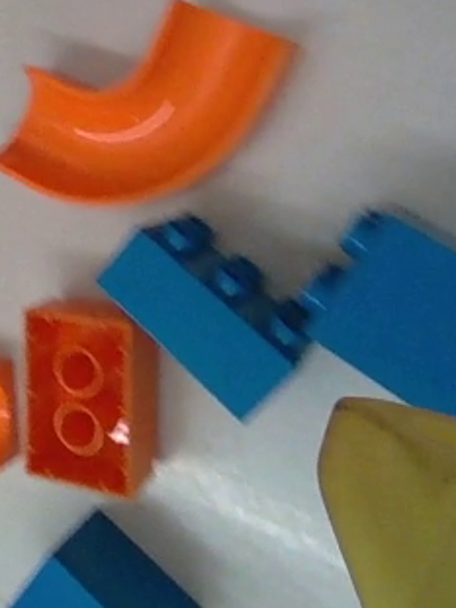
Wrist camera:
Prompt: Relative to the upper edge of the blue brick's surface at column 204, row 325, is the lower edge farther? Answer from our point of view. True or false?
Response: true

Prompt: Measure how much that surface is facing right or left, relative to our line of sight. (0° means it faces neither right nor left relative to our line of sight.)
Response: 15° left

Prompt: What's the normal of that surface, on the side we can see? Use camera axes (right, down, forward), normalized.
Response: x=-0.23, y=0.18, z=-0.96

